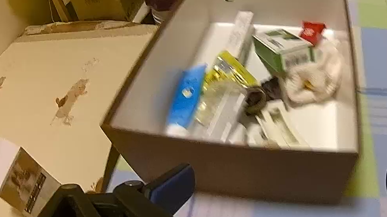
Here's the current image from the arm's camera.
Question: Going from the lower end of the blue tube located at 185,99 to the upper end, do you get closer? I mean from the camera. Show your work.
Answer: Ends: upper 198,61; lower 174,137
Axis, lower to upper (right, down, forward): [0.22, -0.73, 0.64]
Result: No

